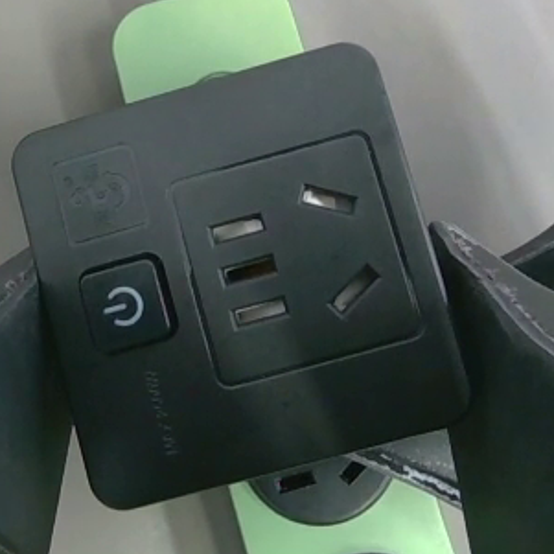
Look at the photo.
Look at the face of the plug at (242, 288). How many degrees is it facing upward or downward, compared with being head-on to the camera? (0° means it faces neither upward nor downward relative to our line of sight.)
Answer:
Down by 6 deg
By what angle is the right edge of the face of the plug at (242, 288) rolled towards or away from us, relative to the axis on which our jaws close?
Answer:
Away by 2 deg
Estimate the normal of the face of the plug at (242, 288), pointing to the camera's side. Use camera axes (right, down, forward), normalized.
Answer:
(0.04, 0.08, -1.00)
